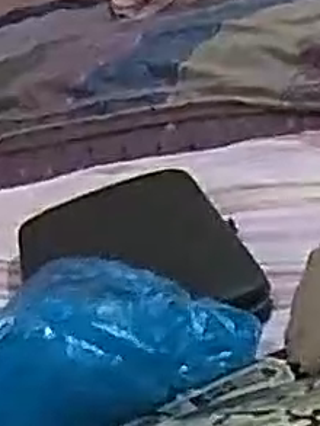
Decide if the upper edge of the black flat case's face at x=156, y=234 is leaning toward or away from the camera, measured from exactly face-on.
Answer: Away.
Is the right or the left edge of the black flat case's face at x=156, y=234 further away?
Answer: Left.
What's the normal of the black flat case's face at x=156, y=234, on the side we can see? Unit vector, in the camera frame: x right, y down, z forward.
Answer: (-0.27, -0.89, -0.37)
